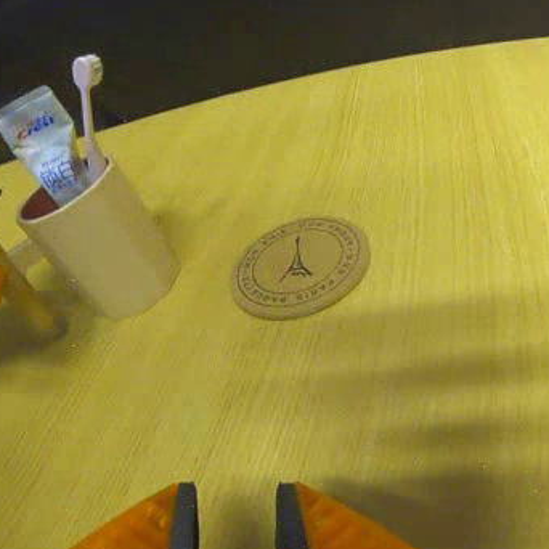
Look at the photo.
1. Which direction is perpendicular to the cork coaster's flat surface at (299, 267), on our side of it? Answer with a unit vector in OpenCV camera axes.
x=-0.37, y=-0.68, z=-0.63
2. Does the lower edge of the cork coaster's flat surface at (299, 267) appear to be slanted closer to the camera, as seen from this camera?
yes
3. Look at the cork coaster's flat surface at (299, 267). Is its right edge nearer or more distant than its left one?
nearer
